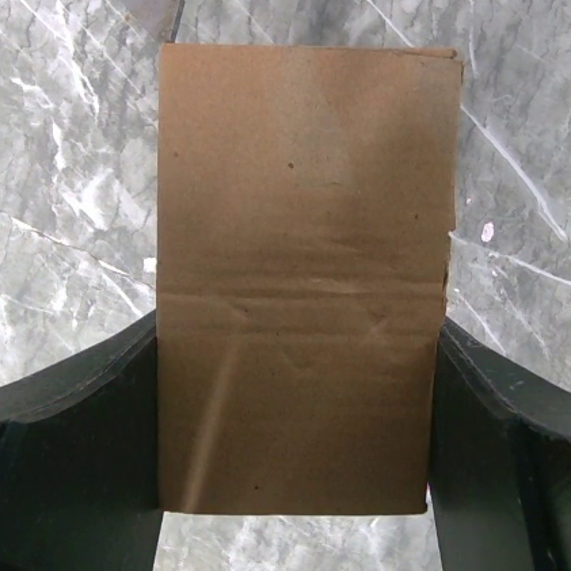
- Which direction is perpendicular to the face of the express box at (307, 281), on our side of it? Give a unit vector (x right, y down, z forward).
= x=-0.02, y=0.20, z=-0.98
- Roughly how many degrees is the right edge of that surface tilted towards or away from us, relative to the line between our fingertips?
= 4° away
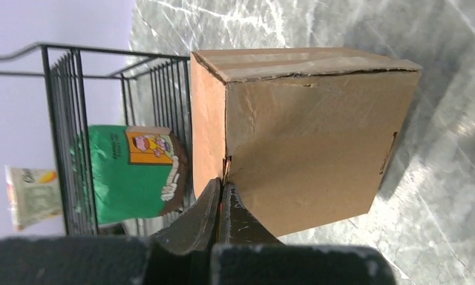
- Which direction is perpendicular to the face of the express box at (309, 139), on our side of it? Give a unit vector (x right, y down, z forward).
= x=0.36, y=0.47, z=-0.81
